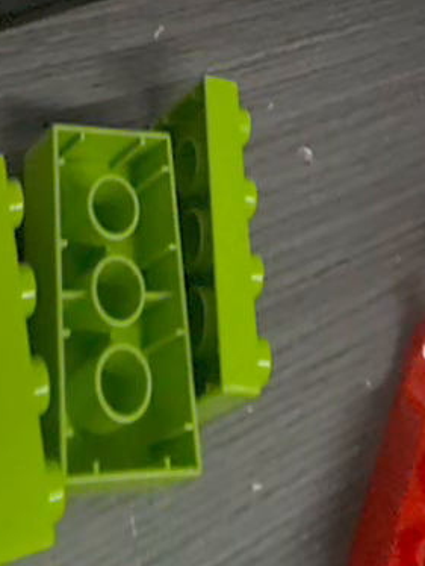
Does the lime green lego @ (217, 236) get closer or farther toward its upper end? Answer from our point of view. Farther
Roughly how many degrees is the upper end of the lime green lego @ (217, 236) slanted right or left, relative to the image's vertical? 6° left
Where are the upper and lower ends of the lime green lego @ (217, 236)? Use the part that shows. (201, 79) and (235, 416)
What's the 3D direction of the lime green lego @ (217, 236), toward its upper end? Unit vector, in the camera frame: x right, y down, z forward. (-0.10, -0.97, 0.23)
